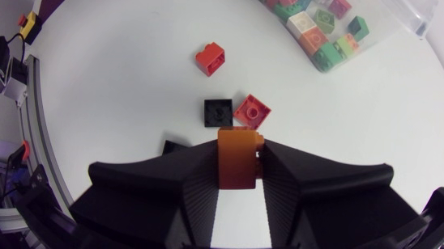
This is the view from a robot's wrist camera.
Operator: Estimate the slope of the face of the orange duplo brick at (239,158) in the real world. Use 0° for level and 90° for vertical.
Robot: 13 degrees
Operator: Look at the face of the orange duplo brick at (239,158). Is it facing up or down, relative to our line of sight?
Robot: down
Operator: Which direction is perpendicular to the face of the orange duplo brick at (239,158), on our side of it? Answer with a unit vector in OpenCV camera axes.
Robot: (-0.08, 0.09, -0.99)
